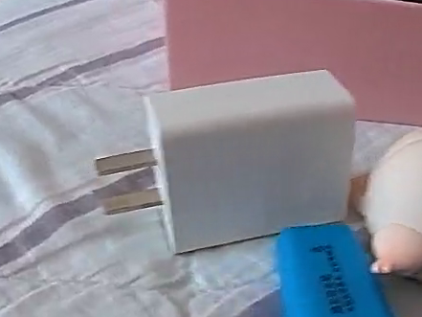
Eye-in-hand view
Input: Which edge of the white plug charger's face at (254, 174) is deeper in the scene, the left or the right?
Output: right
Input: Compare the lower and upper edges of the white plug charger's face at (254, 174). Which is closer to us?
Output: upper
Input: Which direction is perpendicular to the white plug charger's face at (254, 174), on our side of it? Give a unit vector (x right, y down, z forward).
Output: (0.24, 0.45, -0.86)
